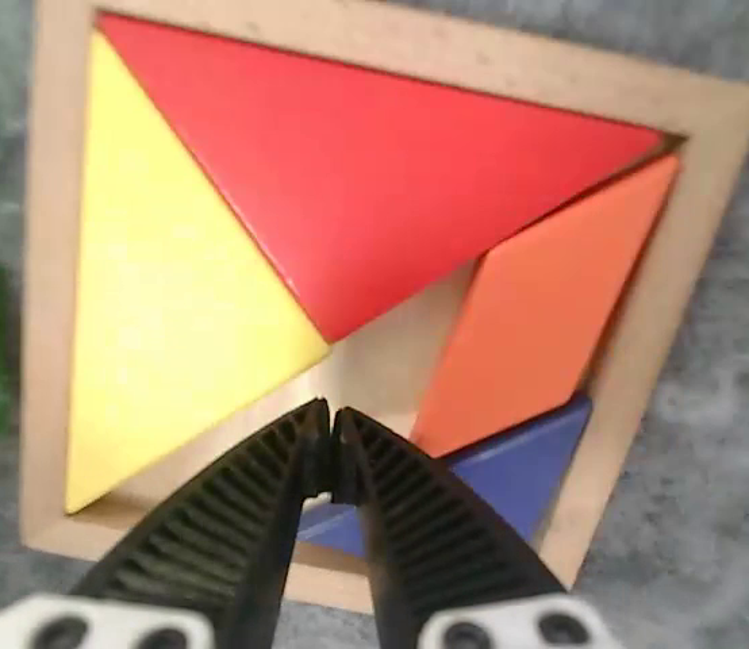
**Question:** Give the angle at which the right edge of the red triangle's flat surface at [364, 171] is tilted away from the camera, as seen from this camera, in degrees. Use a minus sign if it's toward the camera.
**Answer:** -4

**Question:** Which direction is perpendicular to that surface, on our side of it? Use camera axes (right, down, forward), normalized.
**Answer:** [-0.06, 0.25, -0.97]

